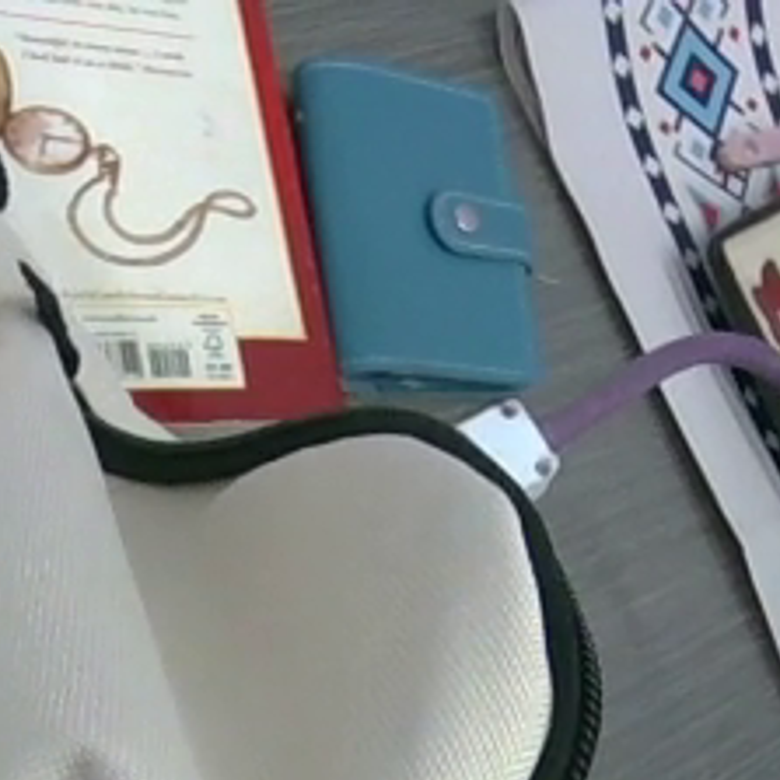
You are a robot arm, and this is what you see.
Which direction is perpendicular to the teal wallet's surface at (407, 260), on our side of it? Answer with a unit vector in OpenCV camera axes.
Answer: x=0.48, y=-0.40, z=-0.78
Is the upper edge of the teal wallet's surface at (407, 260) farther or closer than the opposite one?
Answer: farther
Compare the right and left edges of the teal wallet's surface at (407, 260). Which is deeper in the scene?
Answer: right
